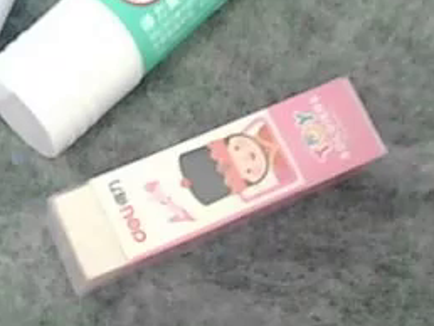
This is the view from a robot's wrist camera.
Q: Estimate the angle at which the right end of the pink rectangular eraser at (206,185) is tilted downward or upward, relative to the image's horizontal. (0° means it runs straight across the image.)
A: up by 22 deg
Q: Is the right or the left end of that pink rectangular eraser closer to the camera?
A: left
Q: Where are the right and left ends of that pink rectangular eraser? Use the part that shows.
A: (373,118) and (56,245)
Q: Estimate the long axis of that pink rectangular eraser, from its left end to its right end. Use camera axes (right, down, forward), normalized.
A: [0.85, -0.33, 0.41]
